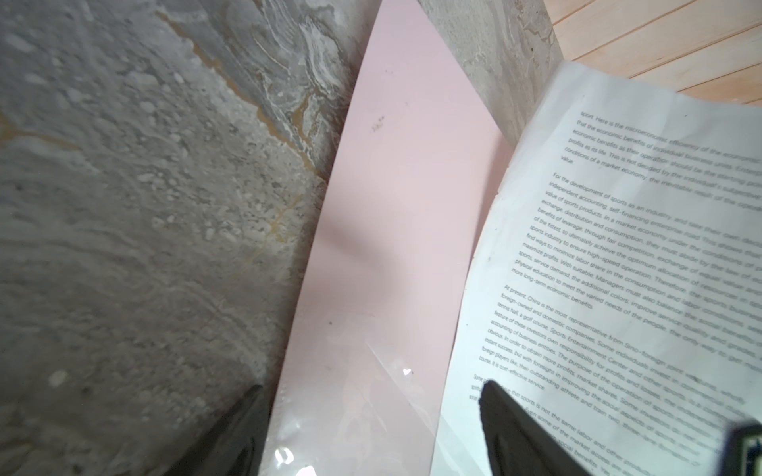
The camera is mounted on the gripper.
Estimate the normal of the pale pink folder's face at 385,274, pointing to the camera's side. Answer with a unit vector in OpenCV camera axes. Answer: [0.66, -0.03, -0.75]
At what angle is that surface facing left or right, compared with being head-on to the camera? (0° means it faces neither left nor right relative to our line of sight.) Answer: 42 degrees right
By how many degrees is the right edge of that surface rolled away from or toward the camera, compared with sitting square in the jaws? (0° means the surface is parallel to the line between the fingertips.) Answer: 39 degrees away from the camera
